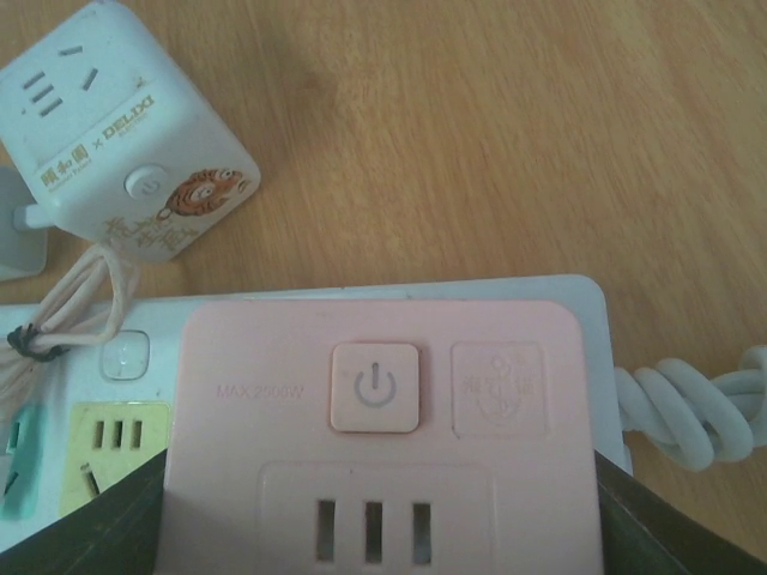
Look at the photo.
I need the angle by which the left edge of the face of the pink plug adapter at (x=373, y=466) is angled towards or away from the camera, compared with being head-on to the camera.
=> 0°
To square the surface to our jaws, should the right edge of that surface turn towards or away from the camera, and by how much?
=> turn it 1° towards the camera
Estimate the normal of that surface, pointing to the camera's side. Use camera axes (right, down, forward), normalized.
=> [0.02, -0.20, -0.98]
